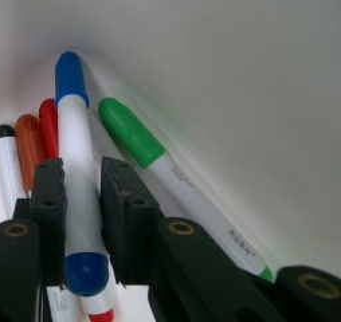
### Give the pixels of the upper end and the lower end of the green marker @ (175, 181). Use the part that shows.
(100, 101) and (268, 282)

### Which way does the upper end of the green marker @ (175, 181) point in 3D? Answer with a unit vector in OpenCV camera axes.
[-0.66, -0.75, -0.11]

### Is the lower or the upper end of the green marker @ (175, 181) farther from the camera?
lower

